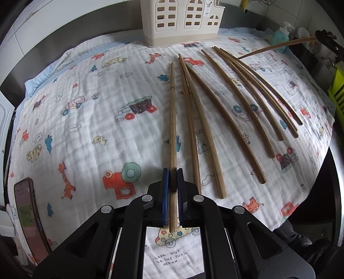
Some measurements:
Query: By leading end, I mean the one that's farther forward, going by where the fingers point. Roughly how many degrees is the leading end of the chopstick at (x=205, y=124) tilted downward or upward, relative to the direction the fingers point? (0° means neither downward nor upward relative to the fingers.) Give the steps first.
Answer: Ends: upper (x=178, y=53); lower (x=223, y=198)
Axis, lower to upper (right, down, forward): (-0.16, -0.91, 0.39)
Fingers: (0.00, -0.27, 0.96)
Result: up by 51 degrees
